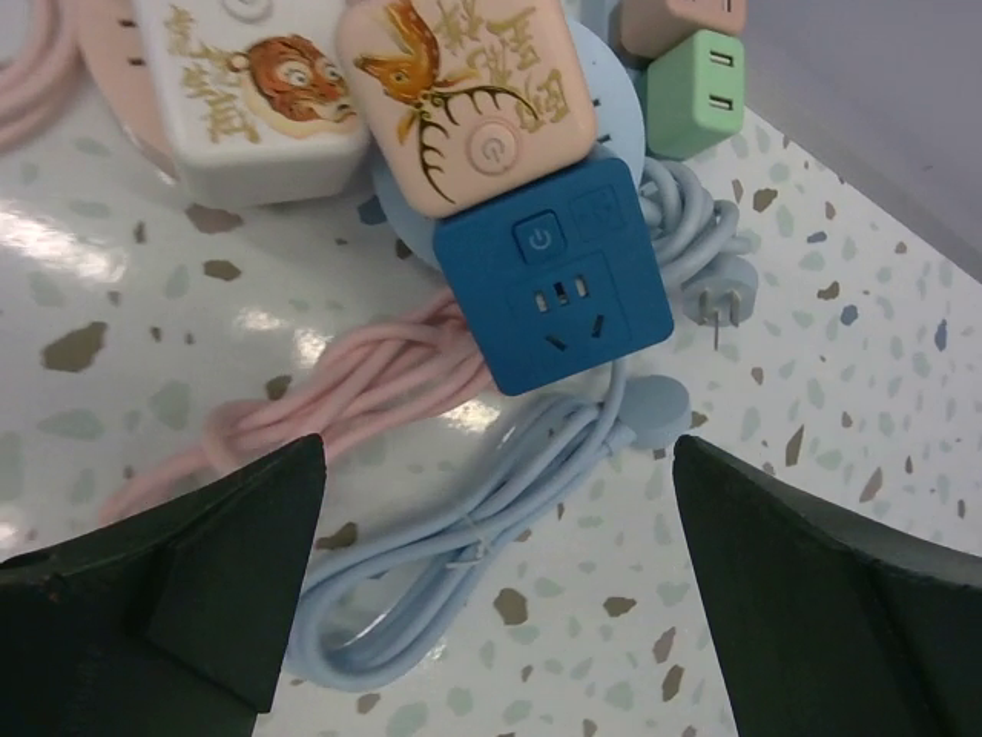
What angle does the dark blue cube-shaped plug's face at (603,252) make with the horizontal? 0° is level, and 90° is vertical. 30 deg
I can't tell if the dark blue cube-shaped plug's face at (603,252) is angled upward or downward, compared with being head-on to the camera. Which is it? downward
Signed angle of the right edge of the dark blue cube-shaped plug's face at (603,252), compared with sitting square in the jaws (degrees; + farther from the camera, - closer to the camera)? 4
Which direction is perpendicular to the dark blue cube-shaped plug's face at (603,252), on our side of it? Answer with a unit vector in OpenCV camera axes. [0.04, 0.44, -0.90]
